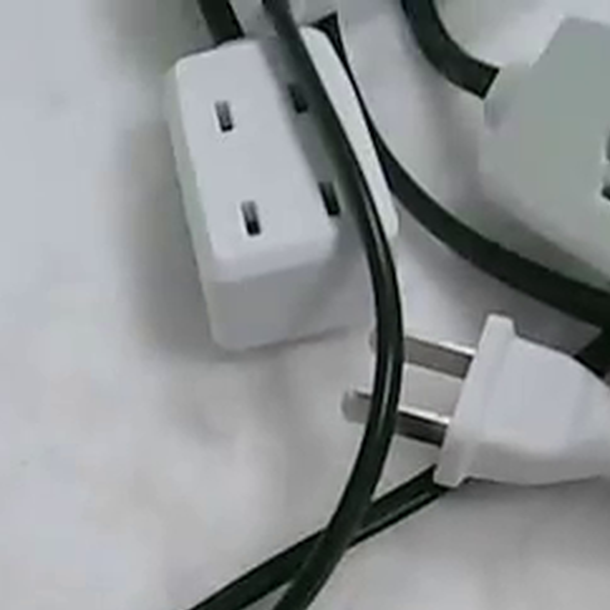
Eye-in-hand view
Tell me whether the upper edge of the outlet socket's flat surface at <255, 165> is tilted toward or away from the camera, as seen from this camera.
away from the camera
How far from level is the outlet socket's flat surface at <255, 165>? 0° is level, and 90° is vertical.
5°
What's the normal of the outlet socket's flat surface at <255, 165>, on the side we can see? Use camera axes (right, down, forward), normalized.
(-0.05, -0.56, -0.83)
